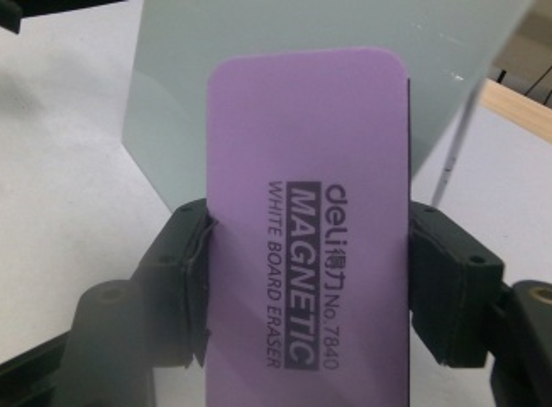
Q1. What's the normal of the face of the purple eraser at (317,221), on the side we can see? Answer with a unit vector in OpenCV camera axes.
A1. [-0.17, -0.08, -0.98]

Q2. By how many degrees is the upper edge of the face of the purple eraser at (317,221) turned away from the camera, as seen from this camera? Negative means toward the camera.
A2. 2

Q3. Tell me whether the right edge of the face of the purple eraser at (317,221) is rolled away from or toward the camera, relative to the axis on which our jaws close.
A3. toward

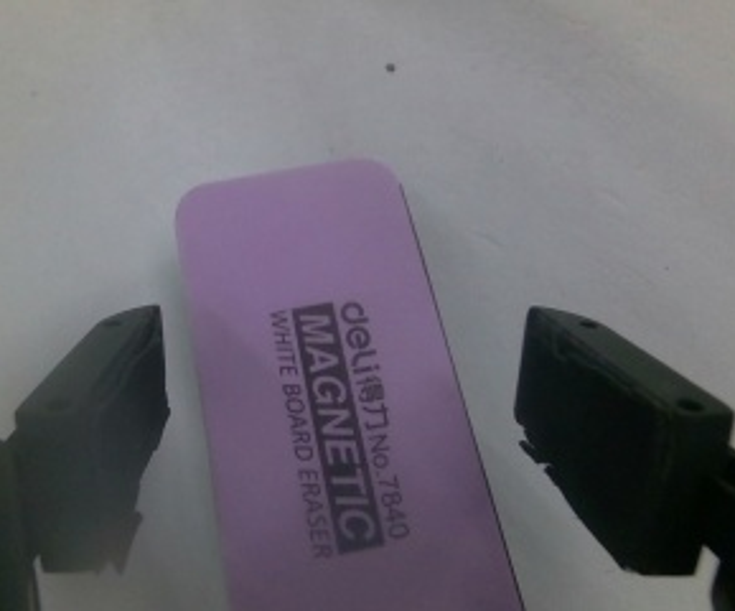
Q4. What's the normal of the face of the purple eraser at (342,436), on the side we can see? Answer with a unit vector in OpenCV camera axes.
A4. [0.11, -0.21, -0.97]

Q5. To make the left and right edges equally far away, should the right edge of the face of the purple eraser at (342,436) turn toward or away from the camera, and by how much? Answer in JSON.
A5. {"turn": "toward", "degrees": 4}

